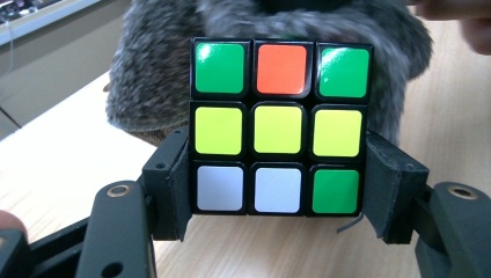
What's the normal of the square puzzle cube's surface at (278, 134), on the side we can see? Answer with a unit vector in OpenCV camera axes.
(-0.03, 0.14, -0.99)

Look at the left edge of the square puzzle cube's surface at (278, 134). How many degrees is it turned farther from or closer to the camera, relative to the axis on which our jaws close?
2° farther from the camera

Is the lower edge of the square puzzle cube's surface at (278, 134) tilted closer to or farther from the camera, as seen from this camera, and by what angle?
7° farther from the camera

